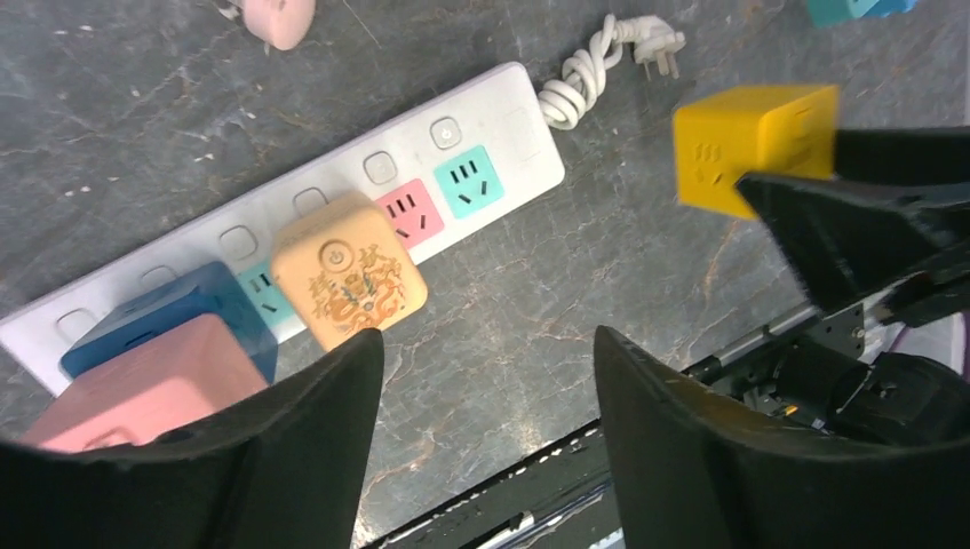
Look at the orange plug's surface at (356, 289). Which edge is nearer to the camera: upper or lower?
upper

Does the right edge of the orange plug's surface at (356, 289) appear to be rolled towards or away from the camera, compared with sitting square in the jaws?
away

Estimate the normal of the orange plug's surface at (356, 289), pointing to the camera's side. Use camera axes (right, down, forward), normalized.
x=0.36, y=0.25, z=-0.90

